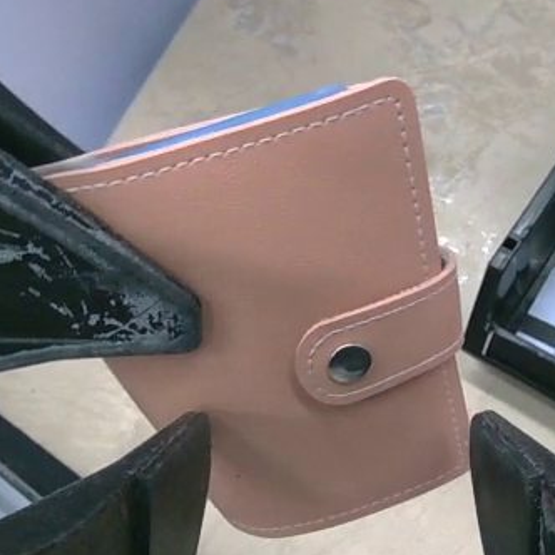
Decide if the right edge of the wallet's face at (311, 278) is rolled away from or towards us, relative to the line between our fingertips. away from us
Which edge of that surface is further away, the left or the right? the right edge
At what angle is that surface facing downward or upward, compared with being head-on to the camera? downward by 22 deg
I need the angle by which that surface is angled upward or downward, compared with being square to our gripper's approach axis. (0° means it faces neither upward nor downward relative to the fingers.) upward by 22 deg
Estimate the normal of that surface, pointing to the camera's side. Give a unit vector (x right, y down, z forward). (0.12, 0.37, -0.92)
